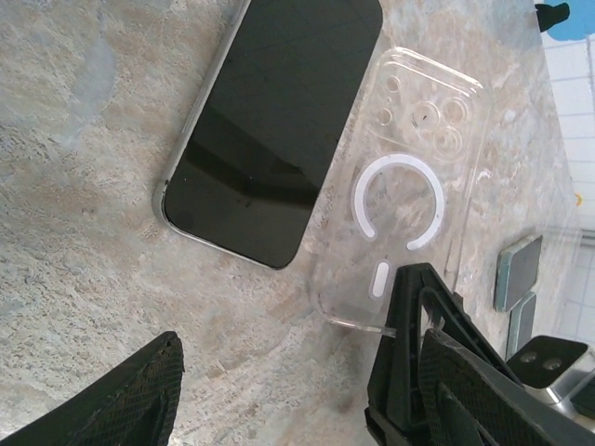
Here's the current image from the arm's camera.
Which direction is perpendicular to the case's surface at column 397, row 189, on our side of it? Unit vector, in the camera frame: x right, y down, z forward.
x=0.69, y=0.12, z=-0.71

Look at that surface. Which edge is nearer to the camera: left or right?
the left edge

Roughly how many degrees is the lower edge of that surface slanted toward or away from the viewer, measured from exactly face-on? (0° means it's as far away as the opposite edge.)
away from the viewer by 8°

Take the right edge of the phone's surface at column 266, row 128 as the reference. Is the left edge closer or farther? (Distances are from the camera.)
closer

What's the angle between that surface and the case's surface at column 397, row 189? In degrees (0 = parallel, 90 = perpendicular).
1°

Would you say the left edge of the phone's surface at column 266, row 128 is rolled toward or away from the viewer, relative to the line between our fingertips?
toward the viewer

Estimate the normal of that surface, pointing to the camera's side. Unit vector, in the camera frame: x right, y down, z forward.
x=0.69, y=0.14, z=-0.71

